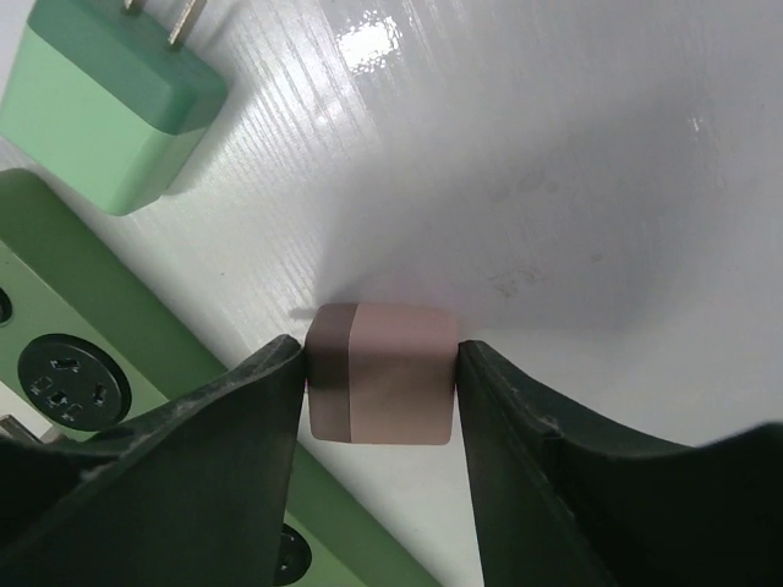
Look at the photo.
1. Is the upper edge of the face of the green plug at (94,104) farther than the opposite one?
No
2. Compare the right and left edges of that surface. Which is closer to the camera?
Right
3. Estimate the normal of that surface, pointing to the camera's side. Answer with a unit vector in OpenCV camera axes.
x=-0.13, y=0.42, z=-0.90
